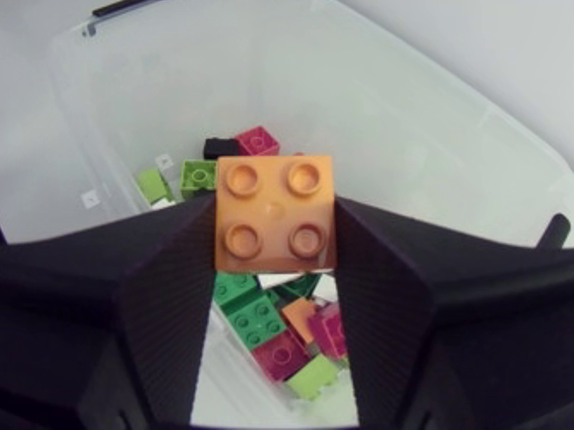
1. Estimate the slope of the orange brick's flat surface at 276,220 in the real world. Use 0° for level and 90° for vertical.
24 deg
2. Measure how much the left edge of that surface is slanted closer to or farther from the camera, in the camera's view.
2 deg farther
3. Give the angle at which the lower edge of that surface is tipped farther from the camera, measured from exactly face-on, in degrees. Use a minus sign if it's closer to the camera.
-5
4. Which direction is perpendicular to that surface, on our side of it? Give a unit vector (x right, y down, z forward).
x=-0.01, y=-0.10, z=-0.99
